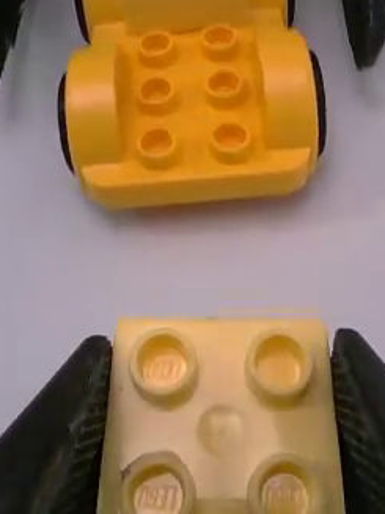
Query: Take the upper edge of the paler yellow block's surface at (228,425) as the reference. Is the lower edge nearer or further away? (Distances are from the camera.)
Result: Nearer
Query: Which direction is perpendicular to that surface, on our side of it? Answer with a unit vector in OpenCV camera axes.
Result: [-0.02, -0.43, -0.90]
